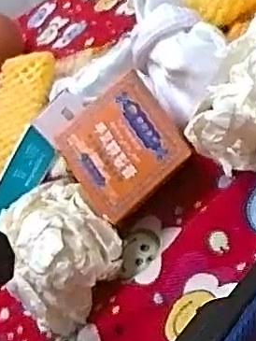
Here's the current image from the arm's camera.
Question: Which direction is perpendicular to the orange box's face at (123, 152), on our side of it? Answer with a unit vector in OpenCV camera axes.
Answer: x=-0.13, y=-0.06, z=-0.99

